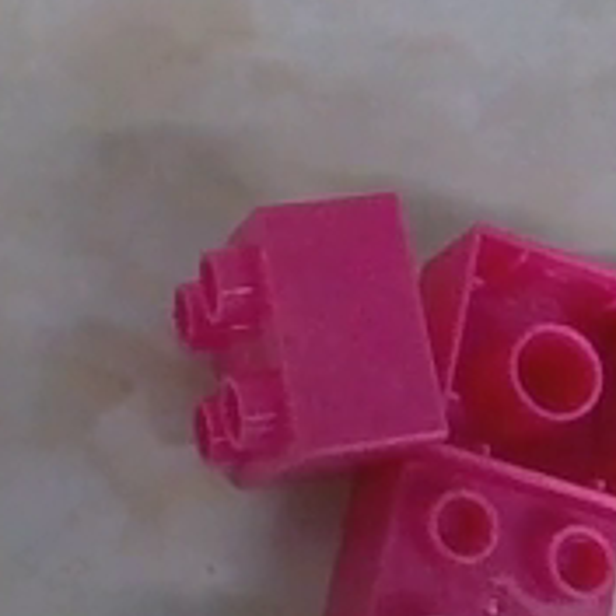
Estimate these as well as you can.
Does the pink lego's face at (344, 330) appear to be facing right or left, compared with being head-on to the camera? Right.
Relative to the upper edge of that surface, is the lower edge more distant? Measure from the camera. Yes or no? No.
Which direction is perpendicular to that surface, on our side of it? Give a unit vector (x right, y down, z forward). (0.27, -0.25, -0.93)
